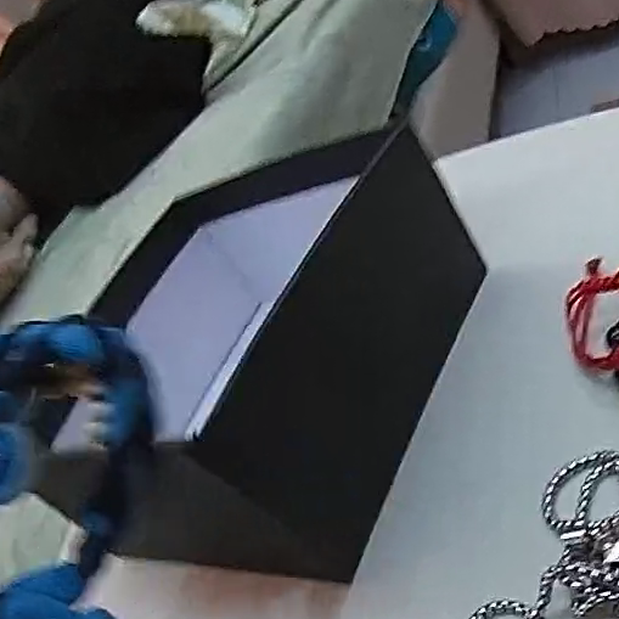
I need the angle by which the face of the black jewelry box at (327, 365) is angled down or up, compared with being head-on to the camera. Up by 6°
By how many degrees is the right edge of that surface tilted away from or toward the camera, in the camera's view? Away by 49°
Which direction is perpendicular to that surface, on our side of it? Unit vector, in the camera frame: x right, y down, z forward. (0.73, -0.12, -0.67)
